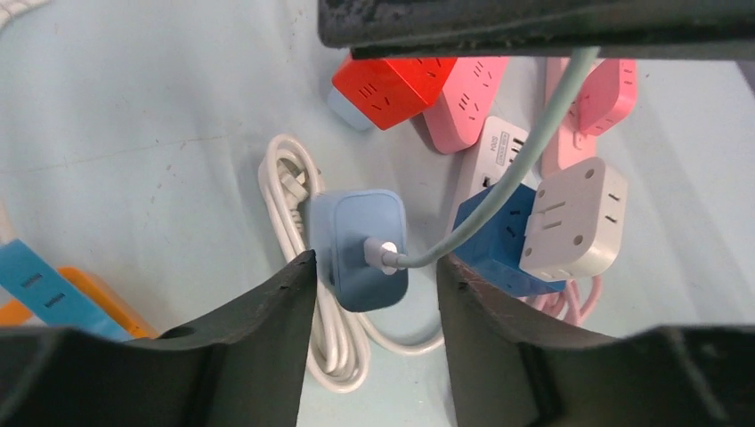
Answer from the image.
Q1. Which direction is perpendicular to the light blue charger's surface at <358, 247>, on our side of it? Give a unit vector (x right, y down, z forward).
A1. (0.33, 0.03, -0.94)

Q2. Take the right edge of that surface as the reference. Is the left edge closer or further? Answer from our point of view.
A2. Closer.

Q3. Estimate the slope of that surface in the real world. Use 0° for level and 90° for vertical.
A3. 19°.

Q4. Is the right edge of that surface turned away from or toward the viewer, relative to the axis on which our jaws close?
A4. Away from the viewer.

